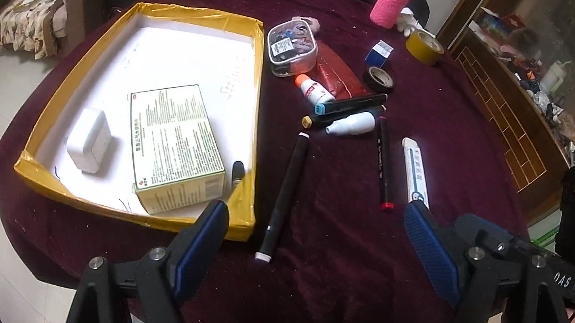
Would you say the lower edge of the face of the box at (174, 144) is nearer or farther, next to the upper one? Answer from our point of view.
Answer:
nearer
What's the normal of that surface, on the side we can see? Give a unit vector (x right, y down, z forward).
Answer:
[0.28, -0.54, -0.80]
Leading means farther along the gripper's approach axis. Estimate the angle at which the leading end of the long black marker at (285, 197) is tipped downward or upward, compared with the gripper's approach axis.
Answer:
28° upward
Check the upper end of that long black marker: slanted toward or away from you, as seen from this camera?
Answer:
away from me
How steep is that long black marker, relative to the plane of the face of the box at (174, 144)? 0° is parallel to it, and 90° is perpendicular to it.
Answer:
0°
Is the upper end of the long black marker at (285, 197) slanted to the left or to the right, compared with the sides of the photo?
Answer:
to the right
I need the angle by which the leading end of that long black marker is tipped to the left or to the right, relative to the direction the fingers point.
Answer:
13° to the right
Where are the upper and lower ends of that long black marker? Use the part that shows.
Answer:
(306, 133) and (263, 261)
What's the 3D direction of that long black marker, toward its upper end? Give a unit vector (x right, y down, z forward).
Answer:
[0.28, -0.75, 0.60]
